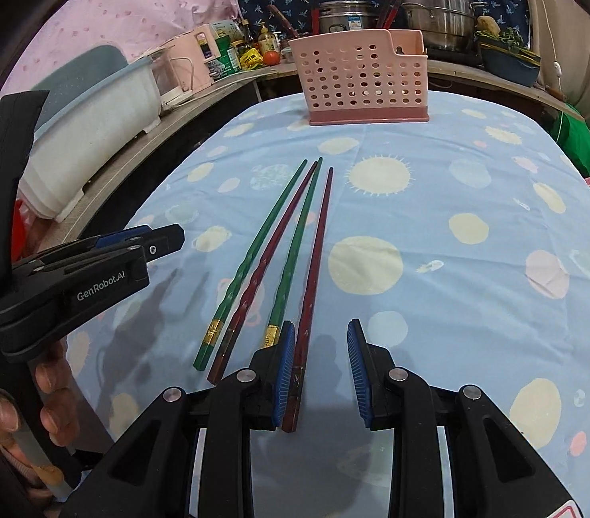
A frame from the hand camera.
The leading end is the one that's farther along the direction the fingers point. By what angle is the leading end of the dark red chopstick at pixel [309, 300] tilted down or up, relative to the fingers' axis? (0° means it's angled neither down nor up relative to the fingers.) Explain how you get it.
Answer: Ends: upper [331, 167]; lower [288, 432]
Axis, lower to upper (right, down, forward): (0.18, -0.80, 0.57)
Fingers: (0.10, -0.22, 0.97)
Result: 41° up
